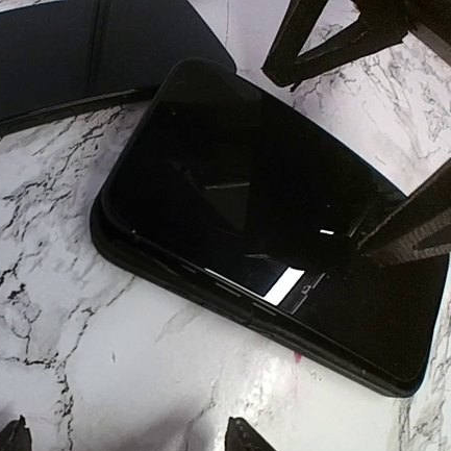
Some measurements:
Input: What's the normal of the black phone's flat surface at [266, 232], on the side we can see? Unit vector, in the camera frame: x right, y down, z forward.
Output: x=0.37, y=-0.25, z=-0.90
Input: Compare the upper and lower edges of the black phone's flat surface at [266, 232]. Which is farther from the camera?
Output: Upper
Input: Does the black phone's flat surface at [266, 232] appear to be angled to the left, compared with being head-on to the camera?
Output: No
